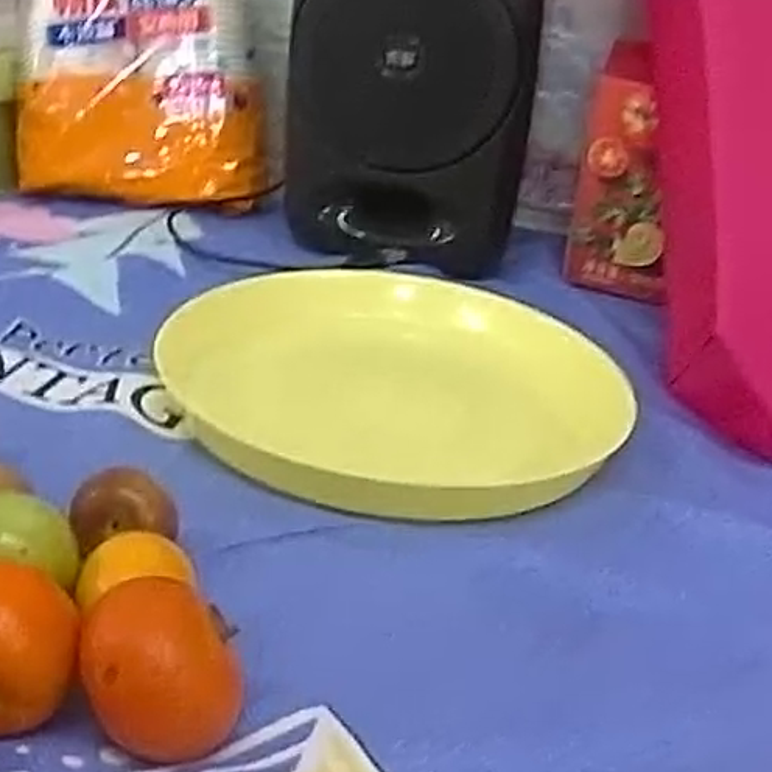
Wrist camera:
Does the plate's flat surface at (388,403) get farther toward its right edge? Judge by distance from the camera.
Yes.
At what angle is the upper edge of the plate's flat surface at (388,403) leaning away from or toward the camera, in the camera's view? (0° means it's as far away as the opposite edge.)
65° away from the camera.
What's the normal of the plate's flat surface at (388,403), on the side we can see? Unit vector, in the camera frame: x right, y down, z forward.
[0.13, -0.90, -0.41]
